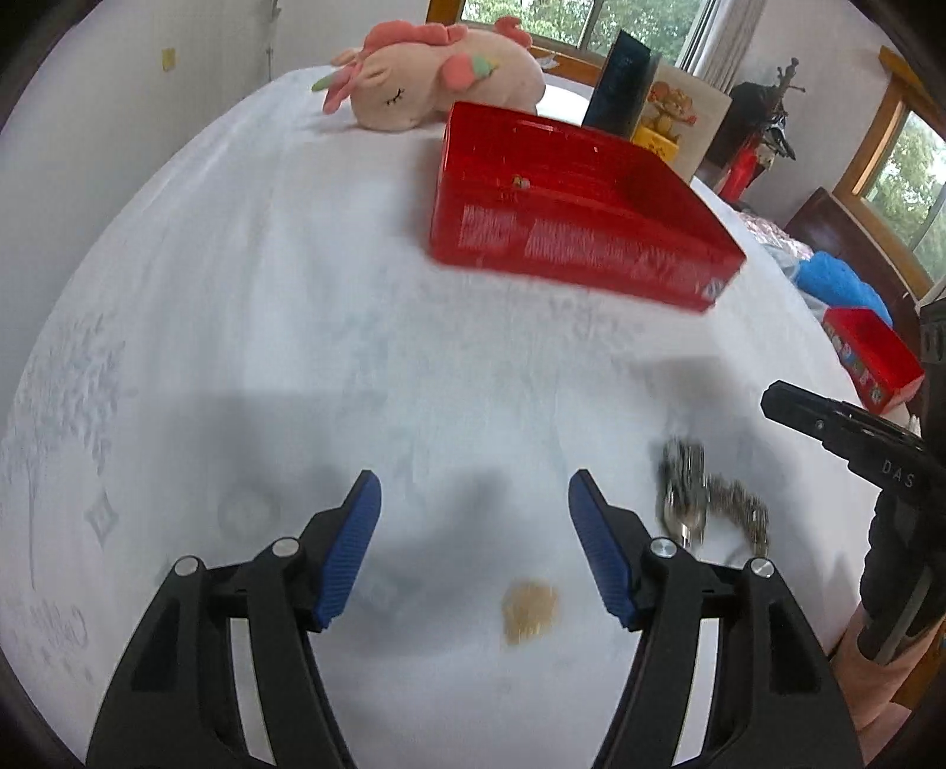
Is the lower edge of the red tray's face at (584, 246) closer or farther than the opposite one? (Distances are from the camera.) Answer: farther
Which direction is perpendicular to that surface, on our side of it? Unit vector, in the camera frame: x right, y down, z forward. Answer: (0.02, 0.82, -0.57)
